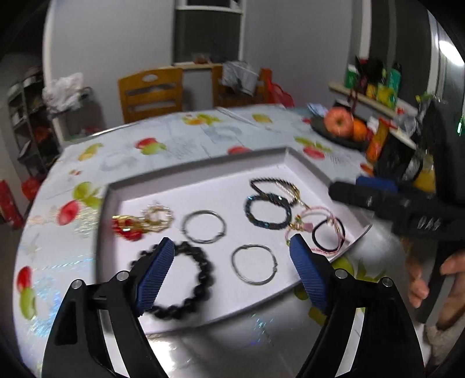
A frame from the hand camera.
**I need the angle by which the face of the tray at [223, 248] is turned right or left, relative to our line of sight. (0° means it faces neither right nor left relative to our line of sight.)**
right by 1 degree

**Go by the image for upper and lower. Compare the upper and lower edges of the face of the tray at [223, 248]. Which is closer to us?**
the lower edge

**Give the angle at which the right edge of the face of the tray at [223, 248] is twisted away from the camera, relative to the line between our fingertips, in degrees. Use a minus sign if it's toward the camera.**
2

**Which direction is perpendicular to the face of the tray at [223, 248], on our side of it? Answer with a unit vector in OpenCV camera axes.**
[0.06, -0.75, -0.66]

